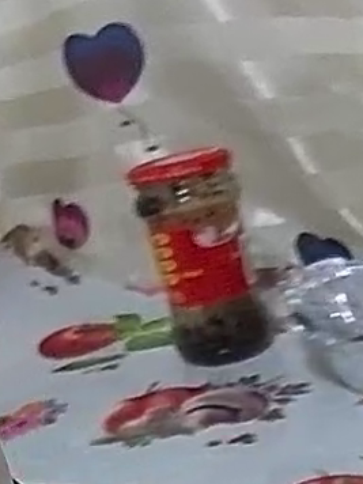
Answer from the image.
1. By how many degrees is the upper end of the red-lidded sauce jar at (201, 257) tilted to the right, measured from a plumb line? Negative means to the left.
-1
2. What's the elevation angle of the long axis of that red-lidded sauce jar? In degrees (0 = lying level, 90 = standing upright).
89 degrees
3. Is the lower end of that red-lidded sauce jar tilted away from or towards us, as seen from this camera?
Away
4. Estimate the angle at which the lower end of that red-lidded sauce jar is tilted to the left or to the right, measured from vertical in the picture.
Right by 16 degrees
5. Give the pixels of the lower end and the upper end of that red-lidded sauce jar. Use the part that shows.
(230, 363) and (171, 153)
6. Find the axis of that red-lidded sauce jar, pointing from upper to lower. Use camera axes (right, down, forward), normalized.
x=0.26, y=0.94, z=0.21
